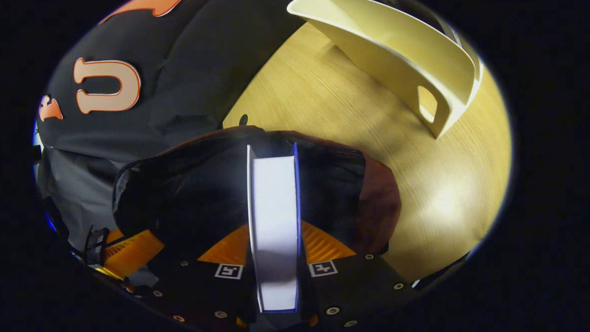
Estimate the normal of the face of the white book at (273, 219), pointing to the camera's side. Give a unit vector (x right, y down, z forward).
(0.07, -0.24, -0.97)

